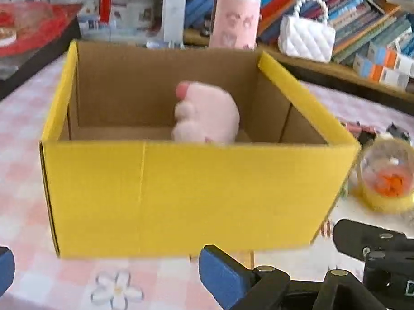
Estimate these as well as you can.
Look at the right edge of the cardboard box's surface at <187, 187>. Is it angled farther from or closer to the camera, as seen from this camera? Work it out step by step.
Normal (right, down, forward): x=0.23, y=0.60, z=-0.77
Result: farther
